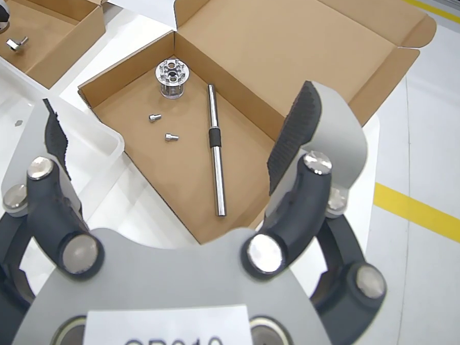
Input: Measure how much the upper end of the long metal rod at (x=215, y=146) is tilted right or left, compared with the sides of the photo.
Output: left by 5 deg
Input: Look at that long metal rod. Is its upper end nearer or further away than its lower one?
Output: further away
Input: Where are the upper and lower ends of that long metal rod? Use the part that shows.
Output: (x=210, y=84) and (x=221, y=216)
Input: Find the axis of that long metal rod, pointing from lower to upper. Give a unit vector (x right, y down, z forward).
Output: x=-0.08, y=-0.98, z=0.18
